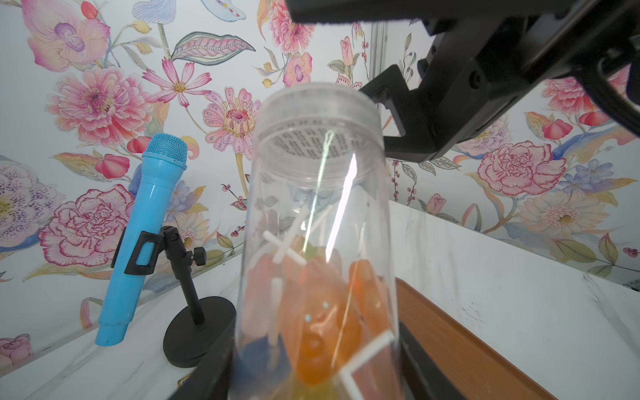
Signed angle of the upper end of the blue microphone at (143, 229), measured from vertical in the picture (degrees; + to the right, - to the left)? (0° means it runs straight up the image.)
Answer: 18
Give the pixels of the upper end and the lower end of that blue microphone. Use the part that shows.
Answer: (173, 136) and (106, 346)
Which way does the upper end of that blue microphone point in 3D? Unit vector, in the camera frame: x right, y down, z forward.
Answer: (0.20, -0.97, 0.16)
